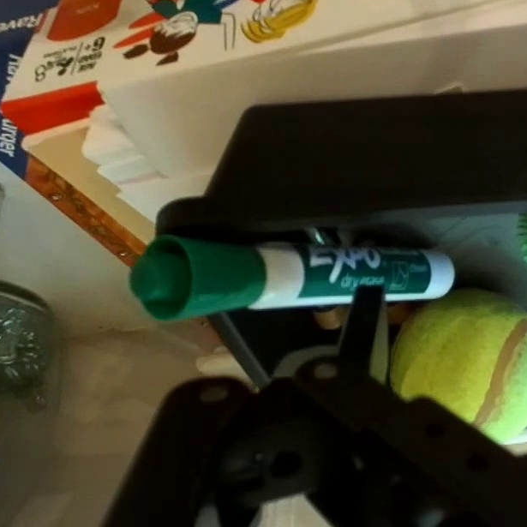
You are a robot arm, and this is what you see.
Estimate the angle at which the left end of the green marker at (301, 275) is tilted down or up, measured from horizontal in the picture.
down by 2°
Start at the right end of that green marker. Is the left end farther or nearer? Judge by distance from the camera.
nearer
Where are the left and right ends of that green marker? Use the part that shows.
(130, 281) and (453, 270)
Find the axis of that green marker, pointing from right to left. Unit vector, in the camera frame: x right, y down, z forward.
(-0.72, 0.00, -0.69)
